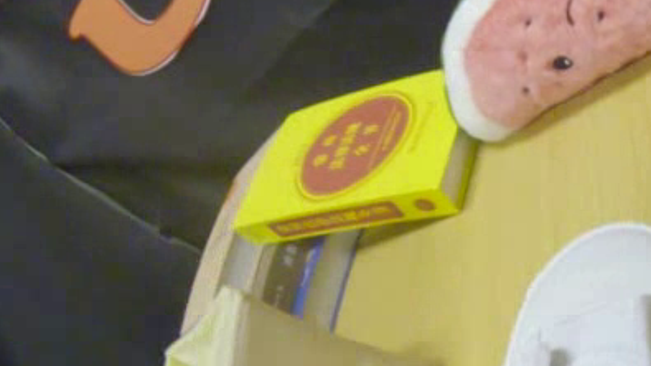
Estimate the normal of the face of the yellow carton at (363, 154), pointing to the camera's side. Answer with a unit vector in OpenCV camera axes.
[-0.59, -0.59, -0.55]
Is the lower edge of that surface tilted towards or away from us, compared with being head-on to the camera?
towards
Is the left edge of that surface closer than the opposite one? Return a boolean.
false
